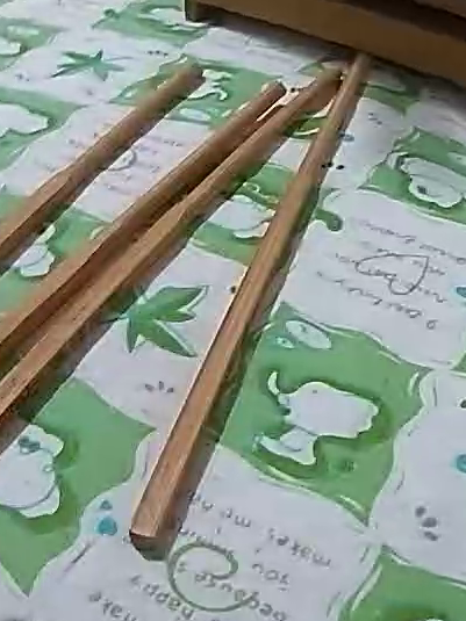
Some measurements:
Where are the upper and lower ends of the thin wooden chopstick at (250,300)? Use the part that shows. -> (366,56) and (134,546)
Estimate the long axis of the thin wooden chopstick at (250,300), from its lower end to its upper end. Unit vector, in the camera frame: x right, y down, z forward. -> x=0.34, y=-0.69, z=0.64
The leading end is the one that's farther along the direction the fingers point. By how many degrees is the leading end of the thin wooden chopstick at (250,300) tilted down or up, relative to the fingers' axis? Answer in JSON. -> {"direction": "up", "degrees": 32}
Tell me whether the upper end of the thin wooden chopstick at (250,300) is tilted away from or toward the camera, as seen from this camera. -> Away
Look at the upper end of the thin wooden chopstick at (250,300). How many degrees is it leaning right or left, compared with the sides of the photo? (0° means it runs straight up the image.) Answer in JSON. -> {"direction": "right", "degrees": 25}
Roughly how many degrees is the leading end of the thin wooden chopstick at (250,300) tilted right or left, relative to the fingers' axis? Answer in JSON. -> {"direction": "right", "degrees": 21}
